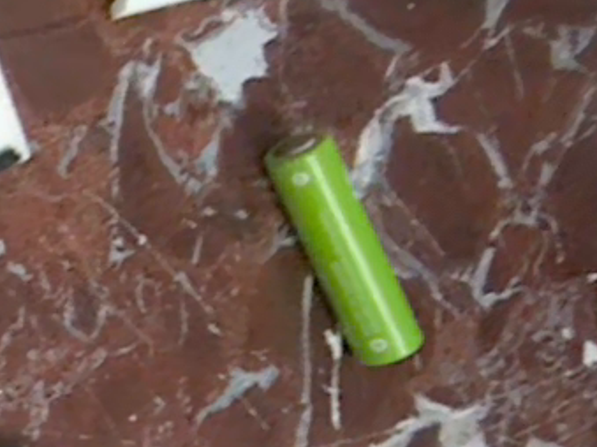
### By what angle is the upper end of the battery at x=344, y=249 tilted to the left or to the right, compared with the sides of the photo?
25 degrees to the left

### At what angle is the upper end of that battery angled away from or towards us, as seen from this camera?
25 degrees towards us

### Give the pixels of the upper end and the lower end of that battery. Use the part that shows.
x=292, y=140 and x=396, y=361

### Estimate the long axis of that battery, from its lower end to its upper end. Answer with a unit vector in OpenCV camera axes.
[-0.38, -0.84, -0.39]

